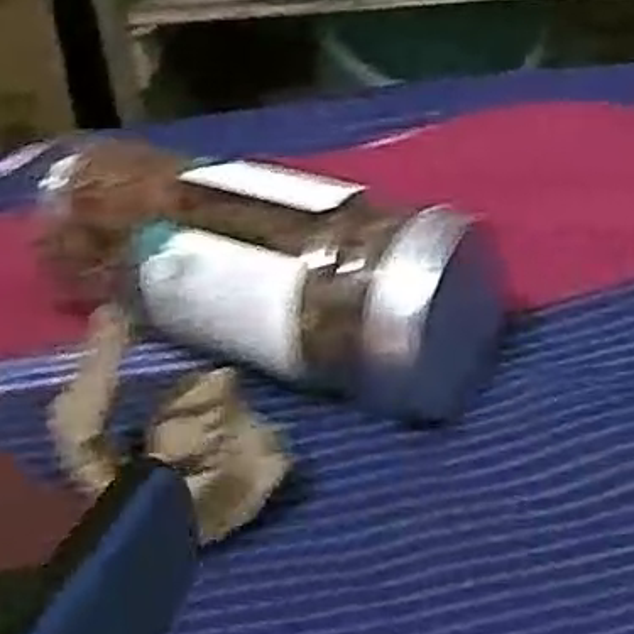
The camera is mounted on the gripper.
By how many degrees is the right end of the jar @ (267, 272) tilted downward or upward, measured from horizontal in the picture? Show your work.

Ends: right (497, 343); left (40, 194)
Result: down by 18°

